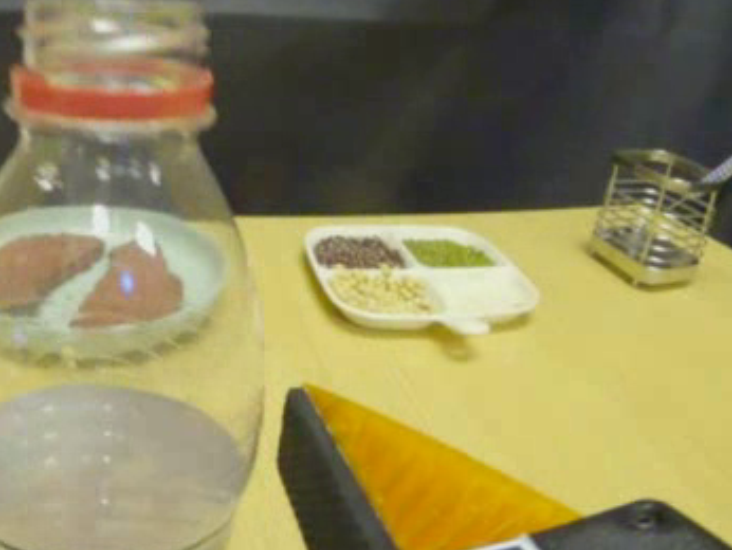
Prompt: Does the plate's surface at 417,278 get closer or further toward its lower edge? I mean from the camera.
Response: closer

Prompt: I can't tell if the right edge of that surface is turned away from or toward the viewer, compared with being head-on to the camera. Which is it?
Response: away

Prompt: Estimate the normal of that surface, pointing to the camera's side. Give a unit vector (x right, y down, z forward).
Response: (0.17, -0.86, -0.48)

